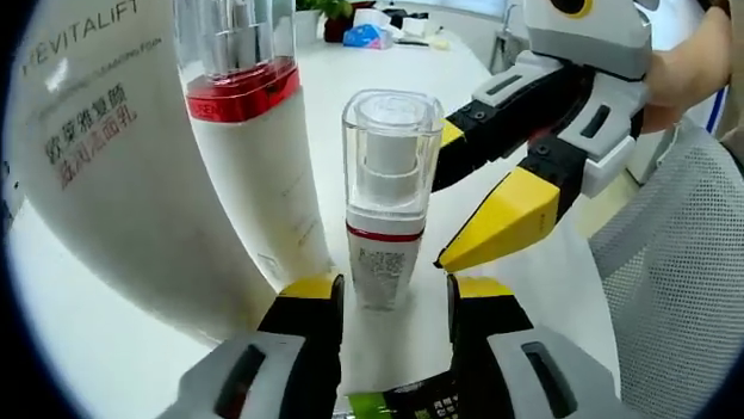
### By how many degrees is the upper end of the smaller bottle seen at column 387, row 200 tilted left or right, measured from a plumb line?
2 degrees left

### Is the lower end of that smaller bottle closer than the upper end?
no

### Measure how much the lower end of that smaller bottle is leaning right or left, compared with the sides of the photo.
2 degrees left

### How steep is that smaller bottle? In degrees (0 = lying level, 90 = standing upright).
79 degrees

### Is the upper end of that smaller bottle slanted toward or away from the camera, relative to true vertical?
away

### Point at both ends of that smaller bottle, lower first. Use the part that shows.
column 383, row 309 and column 391, row 90

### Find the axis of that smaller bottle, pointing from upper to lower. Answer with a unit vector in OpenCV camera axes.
[0.00, 0.80, 0.60]

